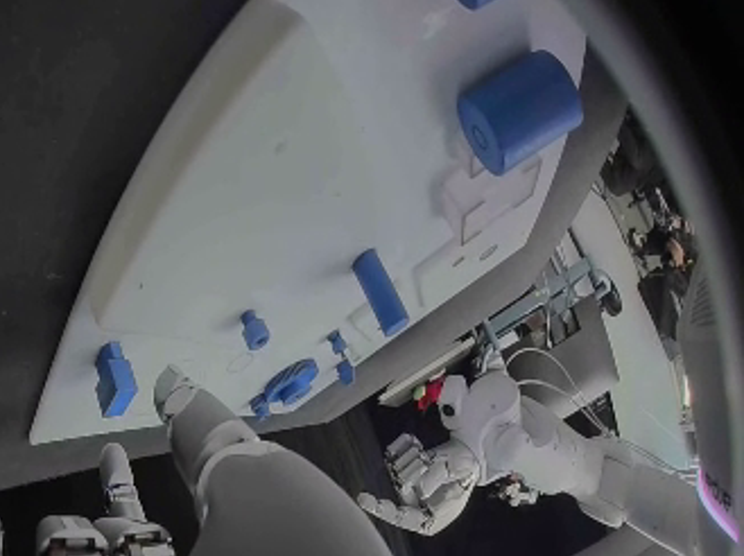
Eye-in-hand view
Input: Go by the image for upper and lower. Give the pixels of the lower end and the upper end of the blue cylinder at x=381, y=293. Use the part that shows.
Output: x=399, y=330 and x=361, y=256
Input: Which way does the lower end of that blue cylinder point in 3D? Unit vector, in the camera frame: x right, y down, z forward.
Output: x=0.49, y=0.75, z=-0.44
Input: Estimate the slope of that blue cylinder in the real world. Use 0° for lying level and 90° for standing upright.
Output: 84°
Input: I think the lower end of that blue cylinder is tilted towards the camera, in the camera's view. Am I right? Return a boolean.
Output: true
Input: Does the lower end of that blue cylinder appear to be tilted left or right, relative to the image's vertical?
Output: right
